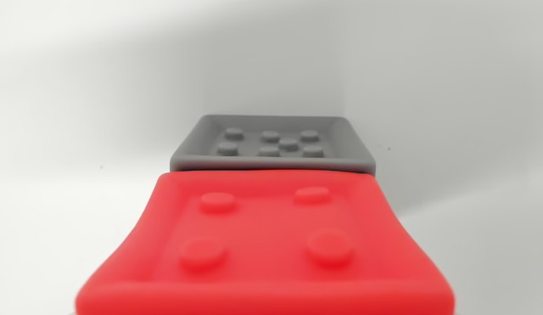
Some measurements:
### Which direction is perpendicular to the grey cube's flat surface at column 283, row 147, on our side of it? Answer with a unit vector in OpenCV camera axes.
x=-0.02, y=-0.96, z=-0.27

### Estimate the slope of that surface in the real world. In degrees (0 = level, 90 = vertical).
89°

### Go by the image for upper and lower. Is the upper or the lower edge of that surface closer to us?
lower

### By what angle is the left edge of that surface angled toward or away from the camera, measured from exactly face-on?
2° away

